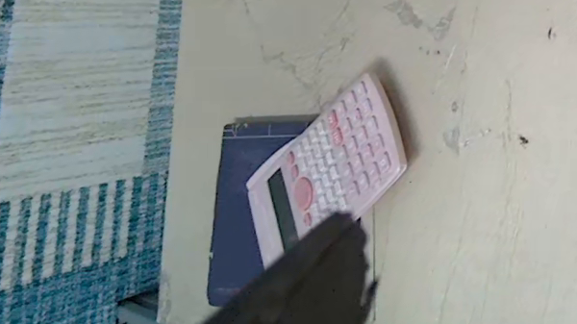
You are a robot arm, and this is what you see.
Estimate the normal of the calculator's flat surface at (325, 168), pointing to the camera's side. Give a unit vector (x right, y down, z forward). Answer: [-0.84, 0.08, -0.54]
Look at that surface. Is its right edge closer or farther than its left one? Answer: Closer
